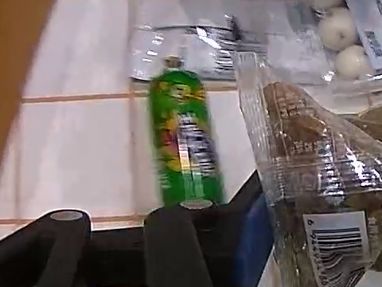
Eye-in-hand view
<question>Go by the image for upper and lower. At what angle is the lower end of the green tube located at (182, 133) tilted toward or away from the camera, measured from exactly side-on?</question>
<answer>toward by 21°</answer>
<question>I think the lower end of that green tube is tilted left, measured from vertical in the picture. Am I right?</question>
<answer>no</answer>
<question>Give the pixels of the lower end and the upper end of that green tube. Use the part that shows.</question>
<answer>(194, 208) and (172, 58)</answer>
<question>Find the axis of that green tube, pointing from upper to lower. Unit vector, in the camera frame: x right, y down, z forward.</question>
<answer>[0.14, 0.93, -0.33]</answer>
